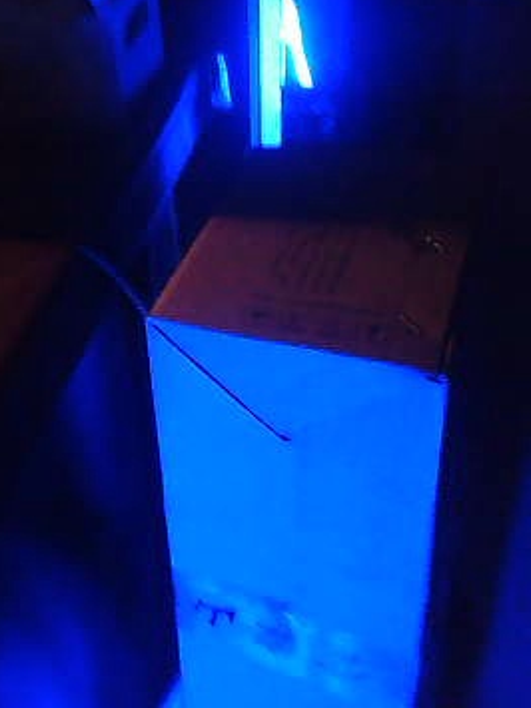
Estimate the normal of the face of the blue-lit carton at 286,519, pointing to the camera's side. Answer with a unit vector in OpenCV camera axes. (-0.29, 0.60, -0.75)
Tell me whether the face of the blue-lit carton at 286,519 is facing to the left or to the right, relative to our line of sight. to the left
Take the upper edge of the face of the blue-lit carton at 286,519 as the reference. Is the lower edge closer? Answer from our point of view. no
